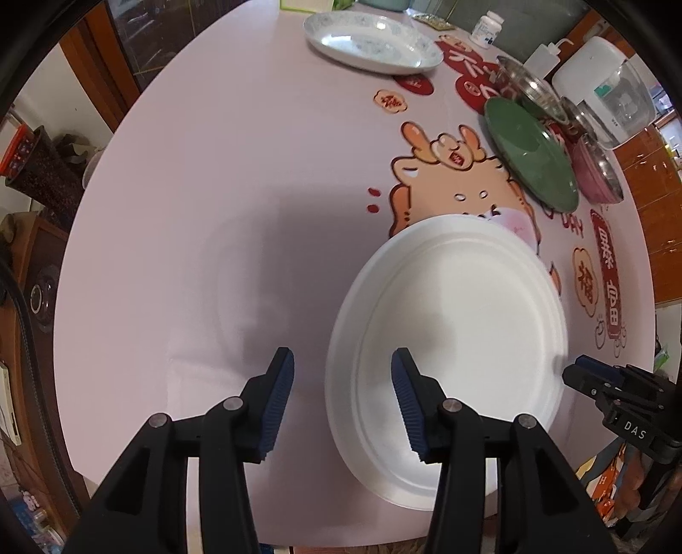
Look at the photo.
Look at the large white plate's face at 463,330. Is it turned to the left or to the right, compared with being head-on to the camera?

right

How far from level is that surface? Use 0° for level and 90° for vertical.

4 degrees

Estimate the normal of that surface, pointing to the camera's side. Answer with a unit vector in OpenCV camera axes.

x=0.17, y=-0.15, z=-0.97

